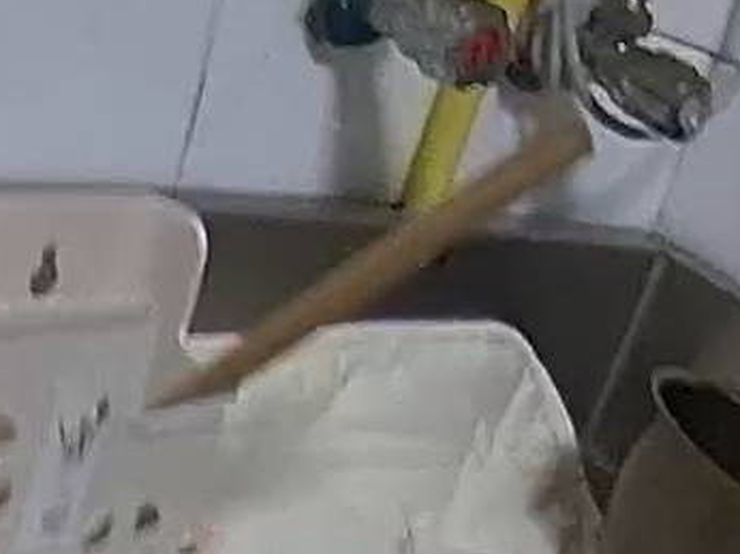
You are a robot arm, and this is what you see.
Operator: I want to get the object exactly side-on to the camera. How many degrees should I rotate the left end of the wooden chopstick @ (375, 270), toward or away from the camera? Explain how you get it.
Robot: Ends: left (161, 416); right (589, 129)
Axis, right to left (right, down, forward): x=-0.82, y=0.56, z=0.13
Result: turn it toward the camera by 8°
